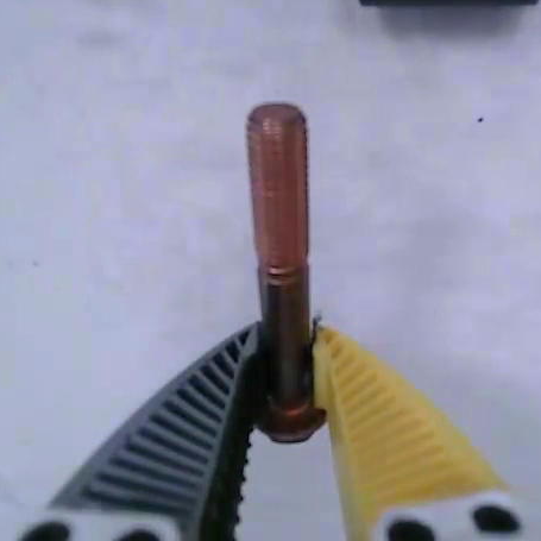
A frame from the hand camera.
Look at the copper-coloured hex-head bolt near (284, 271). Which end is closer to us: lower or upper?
upper
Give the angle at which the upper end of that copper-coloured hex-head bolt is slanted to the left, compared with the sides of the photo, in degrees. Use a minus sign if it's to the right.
4
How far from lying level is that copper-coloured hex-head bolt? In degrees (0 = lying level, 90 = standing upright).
6 degrees
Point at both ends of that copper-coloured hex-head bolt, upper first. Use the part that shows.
(272, 103) and (296, 441)
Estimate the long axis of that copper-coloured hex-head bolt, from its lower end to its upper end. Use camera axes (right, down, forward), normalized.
x=-0.07, y=-0.84, z=-0.54
